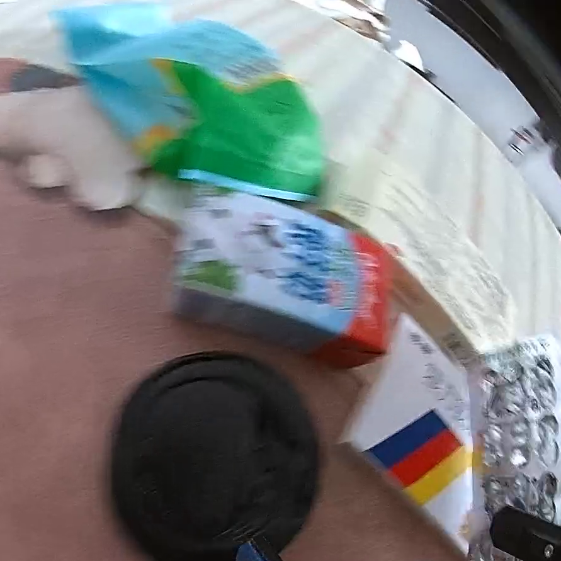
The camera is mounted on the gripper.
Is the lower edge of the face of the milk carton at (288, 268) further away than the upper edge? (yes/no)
no
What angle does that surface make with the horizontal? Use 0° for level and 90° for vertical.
2 deg
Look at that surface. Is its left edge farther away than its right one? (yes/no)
no
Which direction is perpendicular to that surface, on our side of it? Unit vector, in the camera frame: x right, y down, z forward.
[0.38, -0.42, -0.83]
